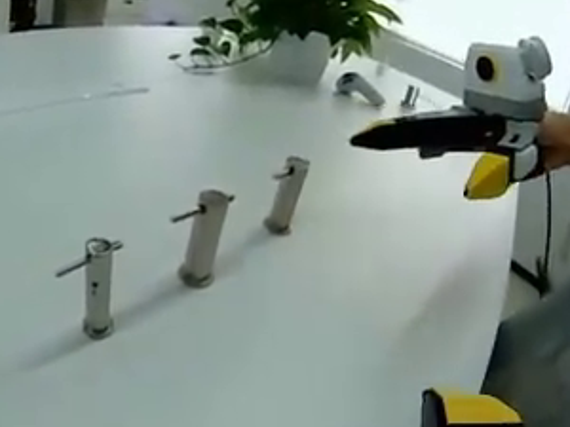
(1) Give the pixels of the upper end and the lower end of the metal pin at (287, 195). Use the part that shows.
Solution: (299, 157) and (274, 233)
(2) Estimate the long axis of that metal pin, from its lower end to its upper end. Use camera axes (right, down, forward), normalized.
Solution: x=0.29, y=-0.83, z=-0.48
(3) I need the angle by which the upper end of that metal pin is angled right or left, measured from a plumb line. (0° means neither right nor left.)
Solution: 0 degrees.
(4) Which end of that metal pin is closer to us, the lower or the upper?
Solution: Upper.
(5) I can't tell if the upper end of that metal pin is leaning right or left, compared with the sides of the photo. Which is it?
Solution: Right.
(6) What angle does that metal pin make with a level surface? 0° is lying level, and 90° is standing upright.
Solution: 89 degrees.
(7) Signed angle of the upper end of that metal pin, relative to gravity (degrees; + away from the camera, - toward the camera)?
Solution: 1
